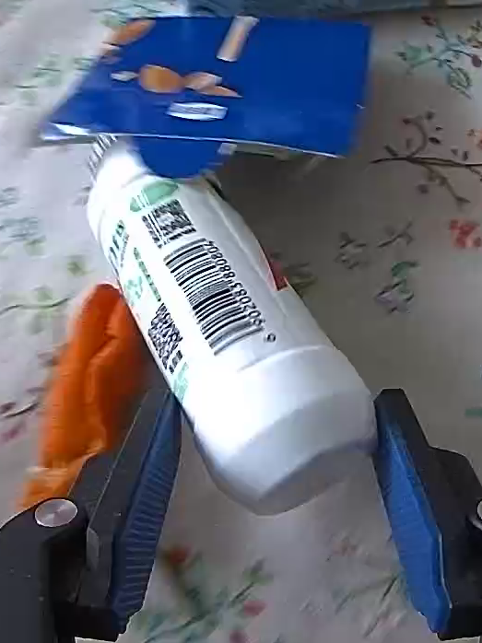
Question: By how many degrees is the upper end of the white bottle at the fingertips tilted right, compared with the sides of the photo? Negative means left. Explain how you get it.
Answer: Ends: upper (109, 149); lower (327, 488)
Result: -33

